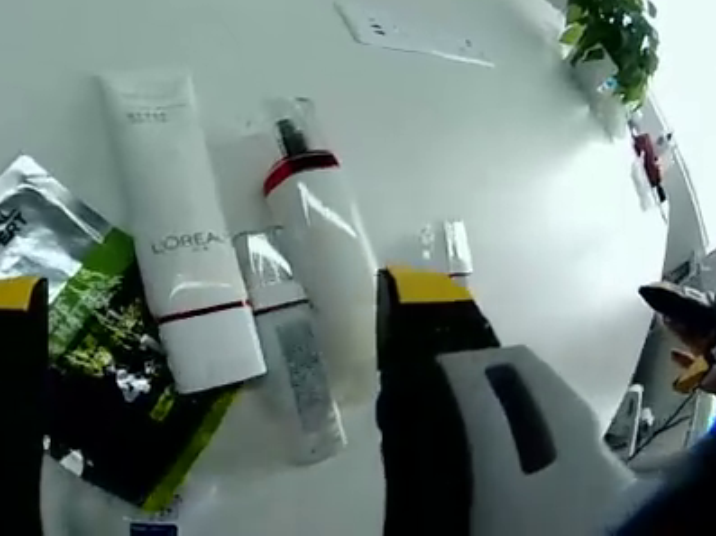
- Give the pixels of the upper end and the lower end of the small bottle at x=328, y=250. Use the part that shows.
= x=283, y=99 and x=363, y=400
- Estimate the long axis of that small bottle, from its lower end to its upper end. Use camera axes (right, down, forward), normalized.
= (-0.29, -0.95, 0.12)
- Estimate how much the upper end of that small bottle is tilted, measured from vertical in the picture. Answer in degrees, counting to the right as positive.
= -15
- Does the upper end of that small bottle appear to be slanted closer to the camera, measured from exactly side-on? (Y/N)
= N
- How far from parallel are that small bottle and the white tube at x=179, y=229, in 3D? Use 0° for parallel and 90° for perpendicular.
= 7 degrees
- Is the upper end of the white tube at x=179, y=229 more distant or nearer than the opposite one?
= more distant
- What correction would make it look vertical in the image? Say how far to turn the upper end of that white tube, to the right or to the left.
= turn it 12 degrees to the right
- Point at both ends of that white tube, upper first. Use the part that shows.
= x=149, y=68 and x=217, y=387
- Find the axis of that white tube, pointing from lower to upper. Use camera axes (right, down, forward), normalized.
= (-0.39, -0.90, 0.17)
